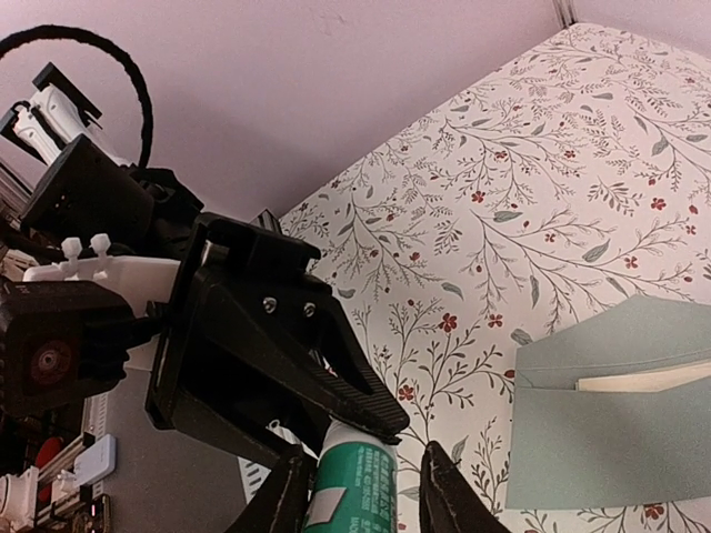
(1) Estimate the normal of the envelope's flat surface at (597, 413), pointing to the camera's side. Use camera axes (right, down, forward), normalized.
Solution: [-0.48, -0.56, -0.68]
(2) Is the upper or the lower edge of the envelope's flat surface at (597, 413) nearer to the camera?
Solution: the lower edge
